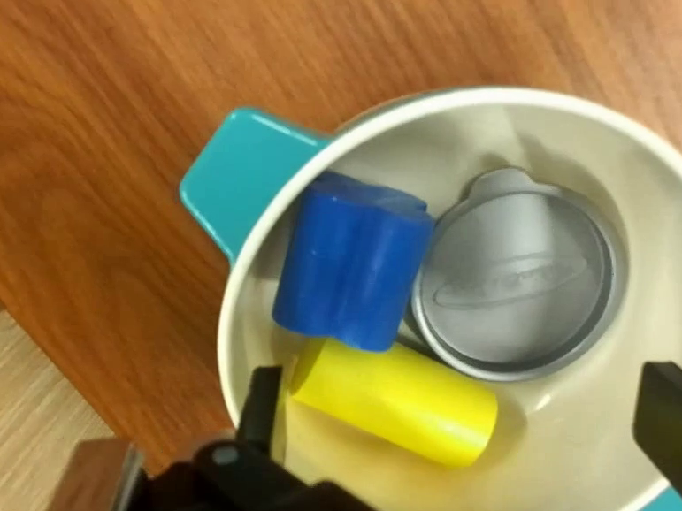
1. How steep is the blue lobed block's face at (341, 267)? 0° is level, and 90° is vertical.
5°.
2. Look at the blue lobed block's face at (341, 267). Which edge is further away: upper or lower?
The lower edge.
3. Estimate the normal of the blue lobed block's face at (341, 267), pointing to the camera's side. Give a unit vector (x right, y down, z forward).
x=-0.09, y=0.24, z=-0.97
